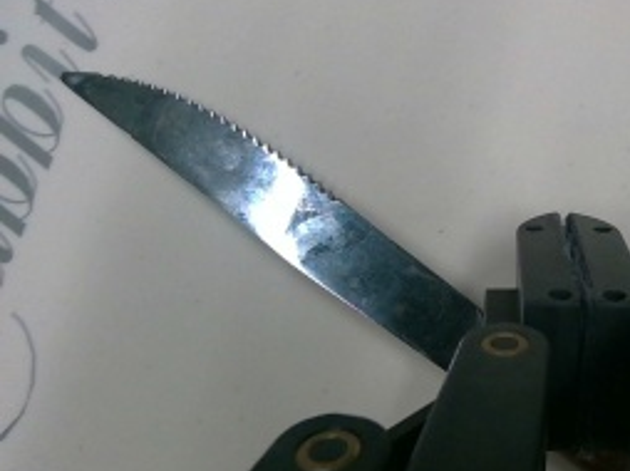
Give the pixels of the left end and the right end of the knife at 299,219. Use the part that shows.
77,58 and 465,339

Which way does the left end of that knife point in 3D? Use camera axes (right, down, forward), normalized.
x=-0.76, y=-0.58, z=0.29

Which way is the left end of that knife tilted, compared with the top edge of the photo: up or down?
Up

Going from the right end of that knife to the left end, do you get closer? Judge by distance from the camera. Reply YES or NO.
NO

